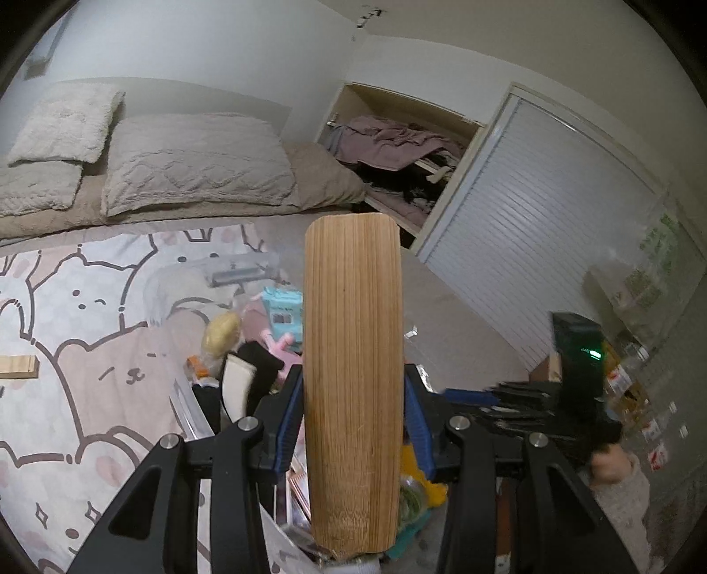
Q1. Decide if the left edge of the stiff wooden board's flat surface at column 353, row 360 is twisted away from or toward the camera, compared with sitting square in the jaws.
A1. Away

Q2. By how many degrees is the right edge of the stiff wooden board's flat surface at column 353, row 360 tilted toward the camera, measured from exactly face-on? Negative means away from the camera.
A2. 7

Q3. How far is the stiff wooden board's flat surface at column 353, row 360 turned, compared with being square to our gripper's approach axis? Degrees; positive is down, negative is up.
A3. -27

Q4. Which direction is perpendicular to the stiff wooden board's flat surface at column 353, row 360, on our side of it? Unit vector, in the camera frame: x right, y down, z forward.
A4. (-0.12, -0.26, -0.96)

